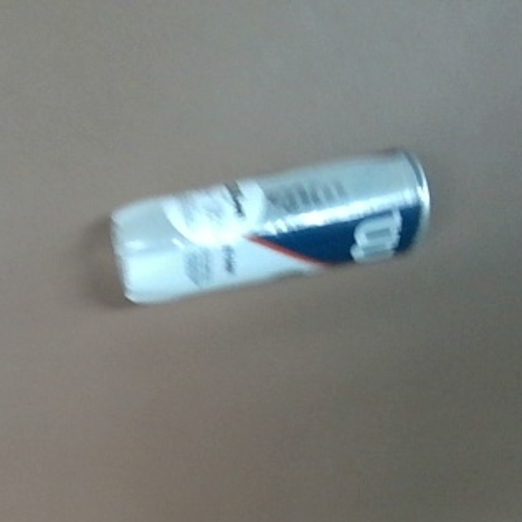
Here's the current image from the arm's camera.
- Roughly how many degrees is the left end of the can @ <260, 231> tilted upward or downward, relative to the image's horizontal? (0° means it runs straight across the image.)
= 11° down.
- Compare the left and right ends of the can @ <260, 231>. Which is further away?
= Right.
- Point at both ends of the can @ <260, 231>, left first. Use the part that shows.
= <116, 260> and <429, 198>
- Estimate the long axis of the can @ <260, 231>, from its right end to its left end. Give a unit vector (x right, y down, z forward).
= (-0.95, 0.16, -0.27)
